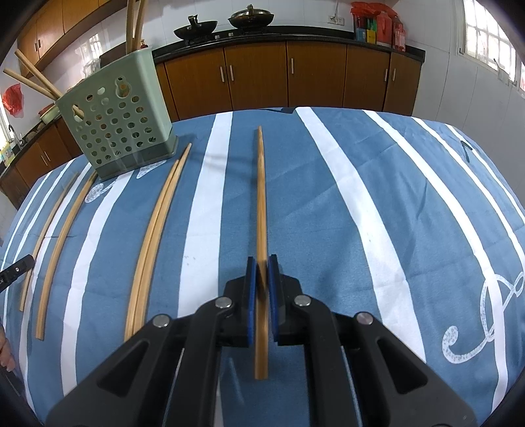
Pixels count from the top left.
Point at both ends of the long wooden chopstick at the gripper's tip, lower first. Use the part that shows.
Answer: (262,379) and (261,126)
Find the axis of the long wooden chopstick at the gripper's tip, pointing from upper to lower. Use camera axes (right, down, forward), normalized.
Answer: x=0.01, y=0.76, z=-0.65
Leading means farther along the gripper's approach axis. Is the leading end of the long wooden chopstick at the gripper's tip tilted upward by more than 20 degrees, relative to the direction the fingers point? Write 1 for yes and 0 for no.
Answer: 1
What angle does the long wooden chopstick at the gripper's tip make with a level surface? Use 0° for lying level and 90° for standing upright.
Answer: 0 degrees
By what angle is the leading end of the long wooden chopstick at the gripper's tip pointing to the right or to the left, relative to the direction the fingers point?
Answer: 0 degrees
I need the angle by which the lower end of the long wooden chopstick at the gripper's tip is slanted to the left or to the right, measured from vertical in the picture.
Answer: 0 degrees
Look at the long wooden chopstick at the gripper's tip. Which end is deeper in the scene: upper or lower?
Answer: upper
